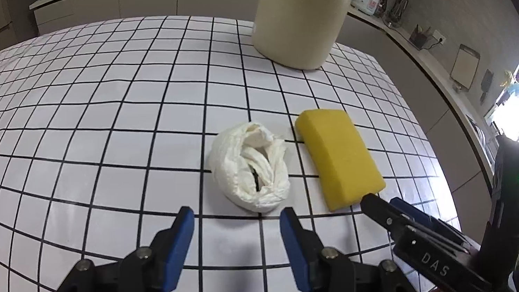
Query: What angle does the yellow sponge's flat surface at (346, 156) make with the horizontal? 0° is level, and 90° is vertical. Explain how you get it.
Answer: Normal (right, down, forward): x=0.25, y=-0.56, z=-0.79
Up: x=0.25, y=-0.58, z=-0.78
Result: 1°
